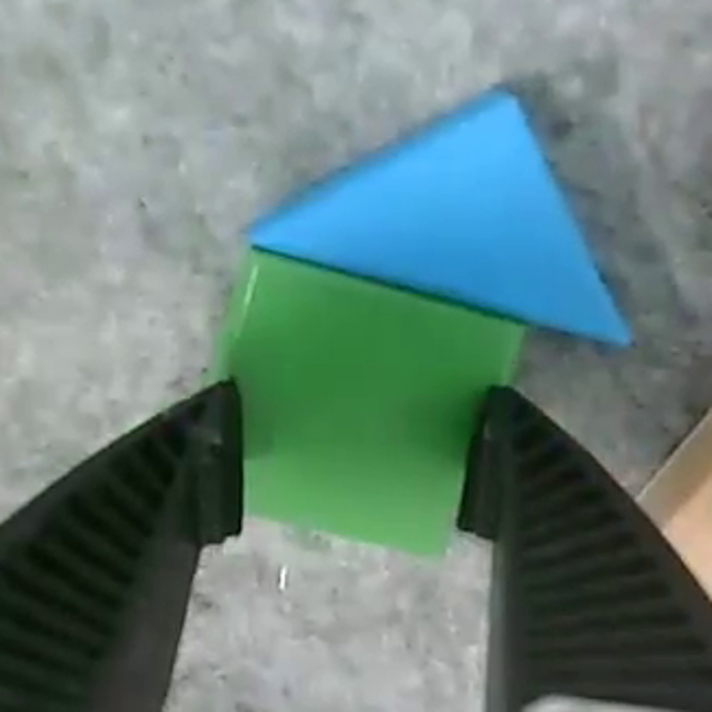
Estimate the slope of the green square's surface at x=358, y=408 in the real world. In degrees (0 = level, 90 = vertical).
2°.

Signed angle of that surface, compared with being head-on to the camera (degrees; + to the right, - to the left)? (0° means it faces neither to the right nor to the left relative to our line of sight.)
-2

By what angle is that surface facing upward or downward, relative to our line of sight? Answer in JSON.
{"direction": "down", "degrees": 25}

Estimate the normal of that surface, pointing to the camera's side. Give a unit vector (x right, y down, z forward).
x=-0.03, y=0.38, z=-0.92

